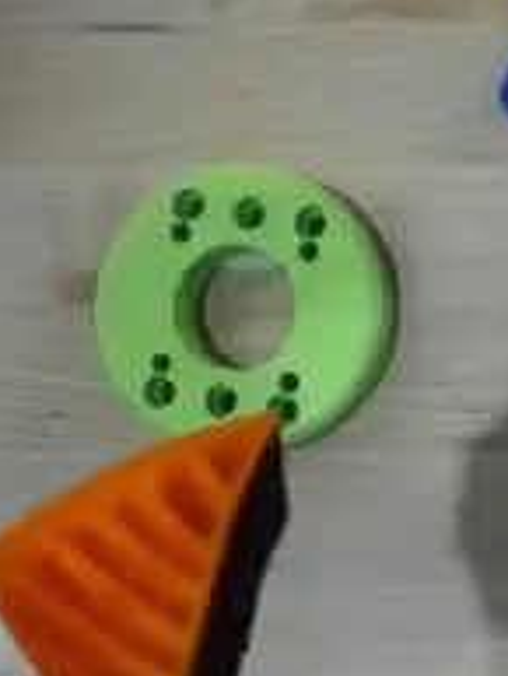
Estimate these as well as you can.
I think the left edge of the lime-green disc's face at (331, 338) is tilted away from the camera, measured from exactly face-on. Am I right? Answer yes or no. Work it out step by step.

Normal (right, down, forward): (-0.31, -0.06, -0.95)
Result: yes

